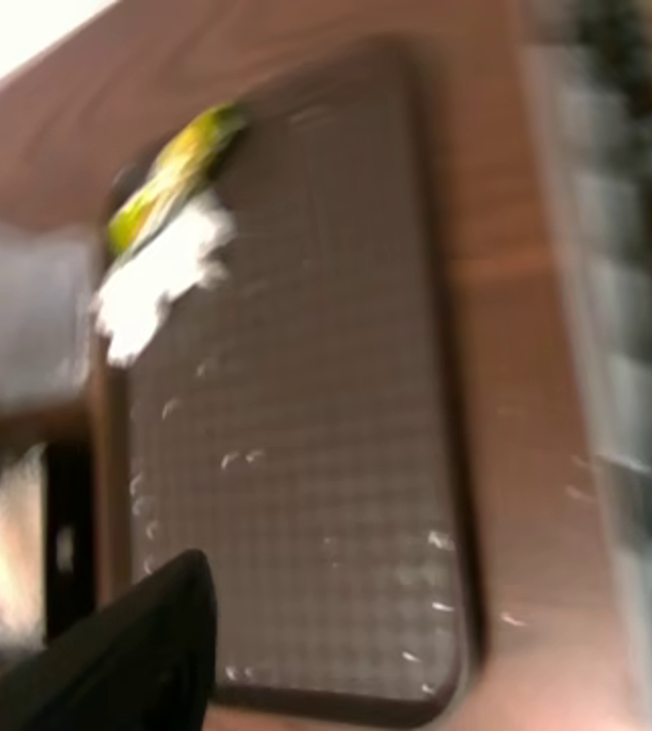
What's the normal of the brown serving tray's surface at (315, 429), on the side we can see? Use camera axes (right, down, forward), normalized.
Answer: x=-0.63, y=-0.11, z=-0.77
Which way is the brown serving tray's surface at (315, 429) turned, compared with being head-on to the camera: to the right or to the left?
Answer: left
